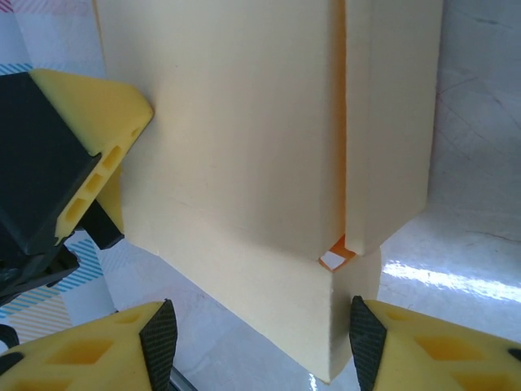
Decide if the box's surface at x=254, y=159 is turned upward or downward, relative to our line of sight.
Down
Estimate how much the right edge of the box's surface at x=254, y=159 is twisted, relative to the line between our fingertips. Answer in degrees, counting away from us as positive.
-46
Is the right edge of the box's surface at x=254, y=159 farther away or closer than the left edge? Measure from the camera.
Closer
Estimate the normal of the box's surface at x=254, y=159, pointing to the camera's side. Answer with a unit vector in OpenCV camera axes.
[-0.72, 0.23, -0.66]
